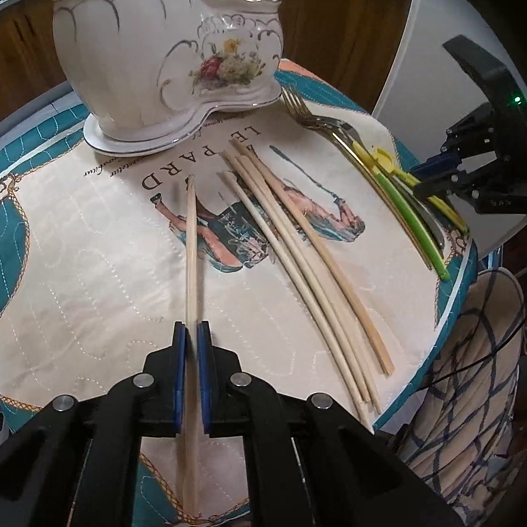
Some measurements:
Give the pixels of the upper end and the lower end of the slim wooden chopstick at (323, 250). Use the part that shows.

(233, 138) and (389, 374)

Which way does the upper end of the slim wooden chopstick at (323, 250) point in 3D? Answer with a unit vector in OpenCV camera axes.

[-0.51, -0.82, 0.26]

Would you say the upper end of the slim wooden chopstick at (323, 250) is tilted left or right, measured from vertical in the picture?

Left

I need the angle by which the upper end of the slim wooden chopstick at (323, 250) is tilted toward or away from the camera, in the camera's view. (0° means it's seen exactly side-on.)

Away by 14°

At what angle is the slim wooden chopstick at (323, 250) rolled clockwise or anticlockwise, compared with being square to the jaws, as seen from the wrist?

Anticlockwise by 31°

